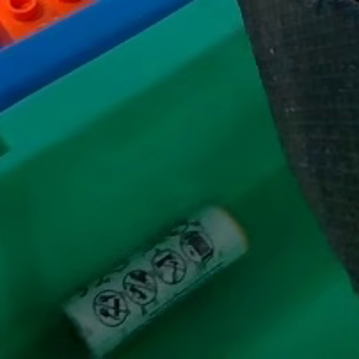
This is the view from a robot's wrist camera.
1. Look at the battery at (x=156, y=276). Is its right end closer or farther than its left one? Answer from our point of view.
Farther.
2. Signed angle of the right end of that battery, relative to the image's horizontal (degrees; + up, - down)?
36
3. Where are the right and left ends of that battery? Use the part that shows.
(x=234, y=219) and (x=79, y=333)
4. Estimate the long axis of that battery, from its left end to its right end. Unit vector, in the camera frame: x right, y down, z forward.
[0.74, -0.56, 0.36]
